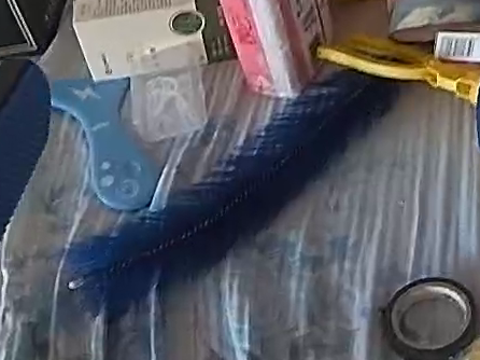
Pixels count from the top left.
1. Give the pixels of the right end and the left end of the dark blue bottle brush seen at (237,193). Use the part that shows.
(385,69) and (82,306)
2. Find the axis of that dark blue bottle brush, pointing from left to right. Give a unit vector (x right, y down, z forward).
[0.75, -0.61, 0.27]
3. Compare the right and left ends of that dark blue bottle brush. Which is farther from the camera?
the right end
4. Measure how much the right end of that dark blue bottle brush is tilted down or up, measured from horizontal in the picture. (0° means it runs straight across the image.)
up by 38 degrees
